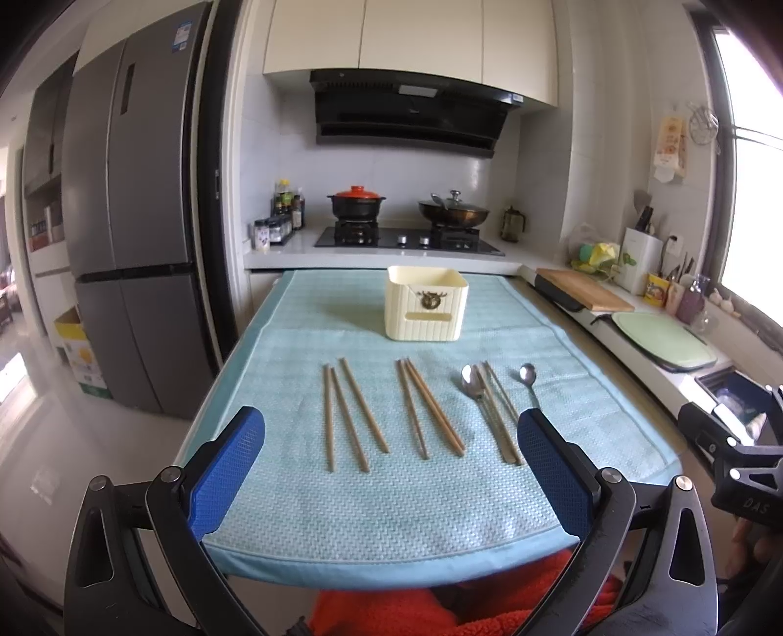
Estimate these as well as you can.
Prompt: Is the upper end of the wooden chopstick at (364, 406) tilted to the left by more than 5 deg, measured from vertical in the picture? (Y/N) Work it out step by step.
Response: Ends: upper (341, 357); lower (387, 453)
Result: Y

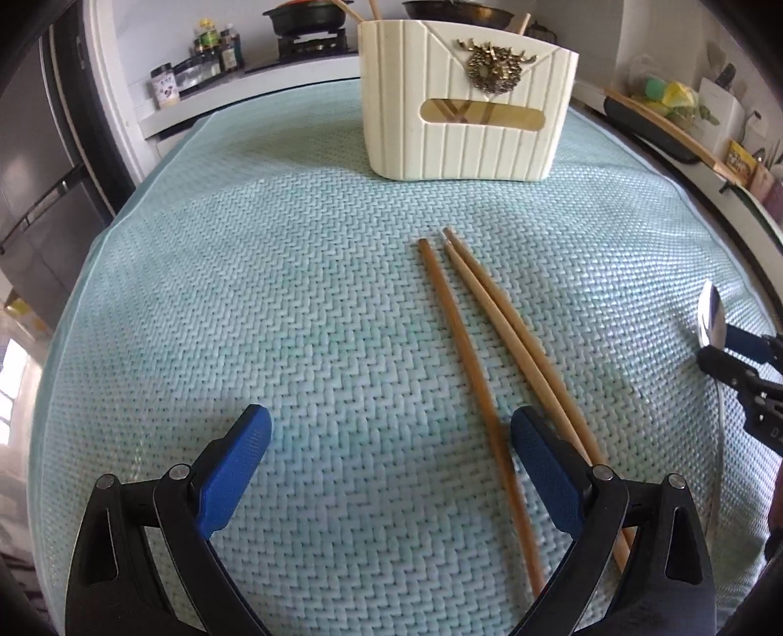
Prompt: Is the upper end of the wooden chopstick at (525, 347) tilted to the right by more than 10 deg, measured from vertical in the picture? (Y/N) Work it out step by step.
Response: Ends: upper (441, 231); lower (594, 471)
Result: N

